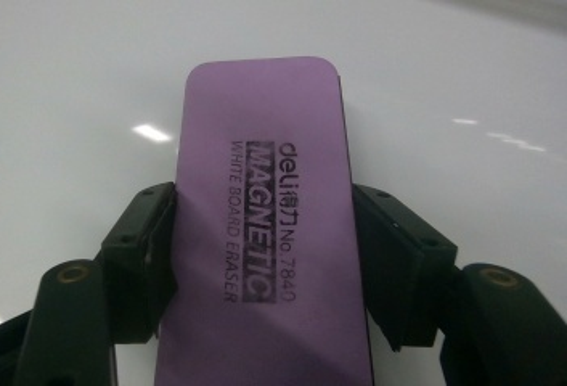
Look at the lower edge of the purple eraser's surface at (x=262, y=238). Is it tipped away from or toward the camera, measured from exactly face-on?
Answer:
Toward
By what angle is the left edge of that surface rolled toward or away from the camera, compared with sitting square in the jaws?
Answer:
7° away
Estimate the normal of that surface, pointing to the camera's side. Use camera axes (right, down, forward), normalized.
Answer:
(0.04, -0.34, -0.94)
